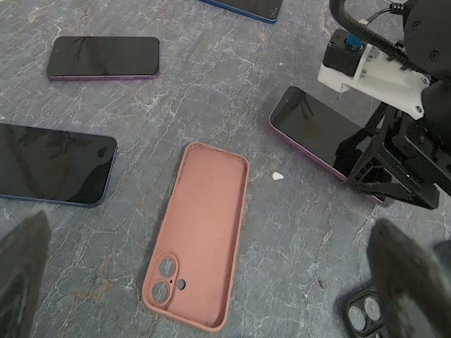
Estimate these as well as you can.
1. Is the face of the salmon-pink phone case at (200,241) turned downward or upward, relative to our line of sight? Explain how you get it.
Normal (right, down, forward): (0.12, -0.43, -0.89)
Result: up
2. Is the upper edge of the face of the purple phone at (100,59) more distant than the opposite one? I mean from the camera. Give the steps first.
Normal (right, down, forward): (0.16, -0.42, -0.89)
Result: yes
